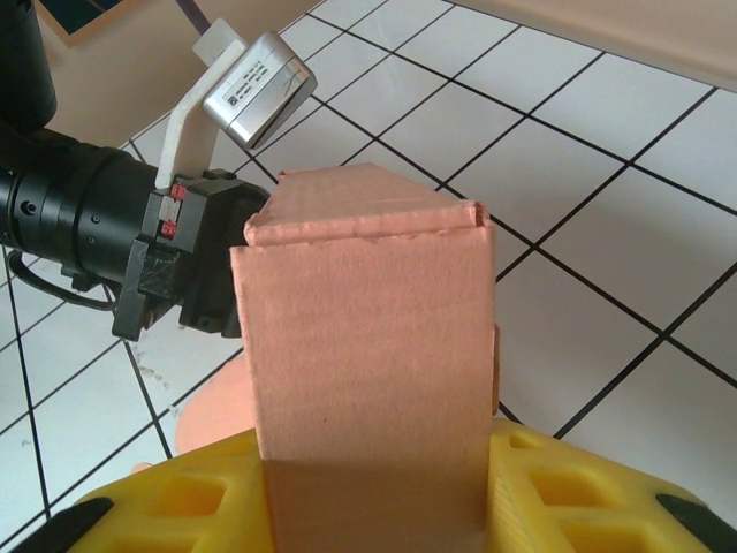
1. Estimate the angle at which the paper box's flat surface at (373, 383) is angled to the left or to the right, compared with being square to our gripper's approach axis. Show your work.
Normal (right, down, forward): [0.08, 0.25, -0.96]
Fingers: [0.00, -0.44, 0.90]
Result: to the right by 5°
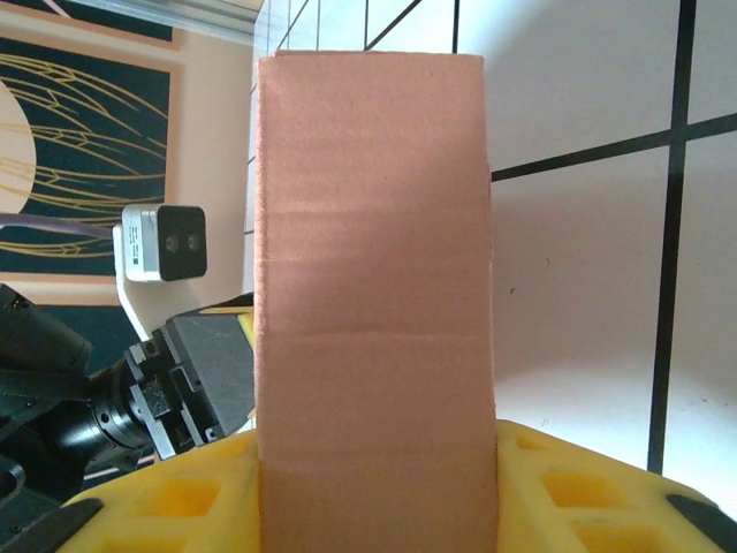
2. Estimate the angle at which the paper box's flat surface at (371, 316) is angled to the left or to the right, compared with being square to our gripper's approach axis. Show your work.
Normal (right, down, forward): [0.00, -0.05, -1.00]
Fingers: [0.00, -0.44, 0.90]
Result: to the right by 1°
